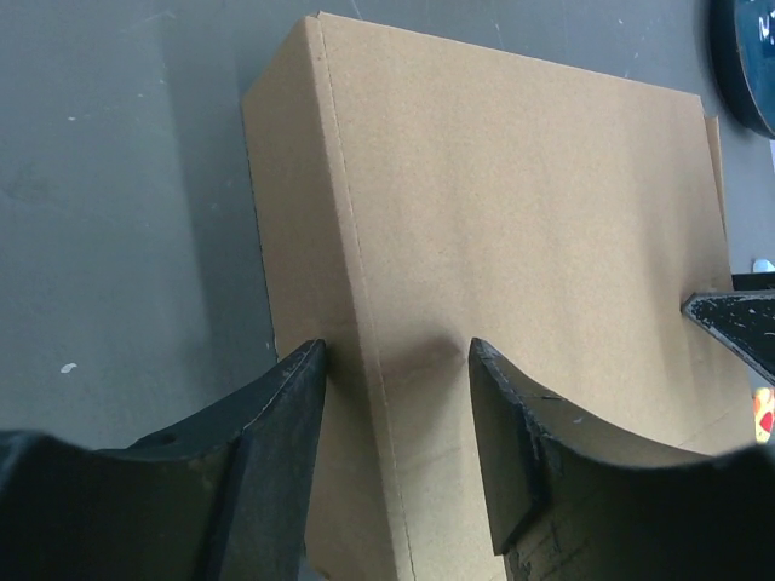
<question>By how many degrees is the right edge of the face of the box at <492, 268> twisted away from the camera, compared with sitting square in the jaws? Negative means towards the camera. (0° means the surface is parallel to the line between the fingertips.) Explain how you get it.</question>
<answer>Normal (right, down, forward): (0.55, -0.09, -0.83)
Line between the fingertips: (1.00, 0.00, -0.03)
Result: 35</answer>
